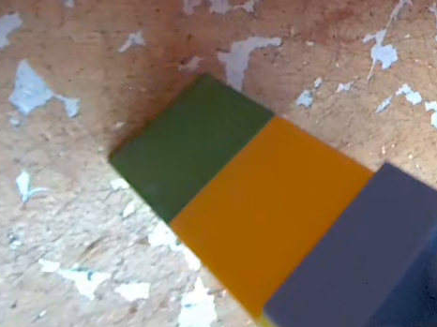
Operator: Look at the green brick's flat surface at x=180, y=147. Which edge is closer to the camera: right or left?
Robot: Right
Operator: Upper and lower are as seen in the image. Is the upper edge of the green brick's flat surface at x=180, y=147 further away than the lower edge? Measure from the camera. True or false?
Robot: True
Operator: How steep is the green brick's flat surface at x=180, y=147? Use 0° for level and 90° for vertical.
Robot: 87 deg
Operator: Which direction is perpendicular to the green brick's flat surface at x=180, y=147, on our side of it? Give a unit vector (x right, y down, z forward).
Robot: (-0.55, -0.60, -0.58)
